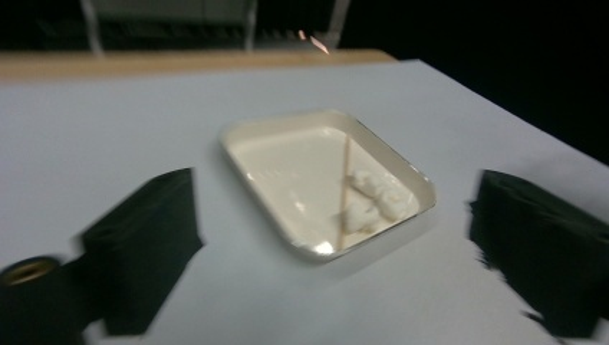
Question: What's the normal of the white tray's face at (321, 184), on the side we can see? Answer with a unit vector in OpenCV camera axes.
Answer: x=0.21, y=-0.74, z=-0.64

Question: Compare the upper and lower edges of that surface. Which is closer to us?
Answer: Lower

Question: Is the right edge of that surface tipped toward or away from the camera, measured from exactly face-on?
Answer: Away

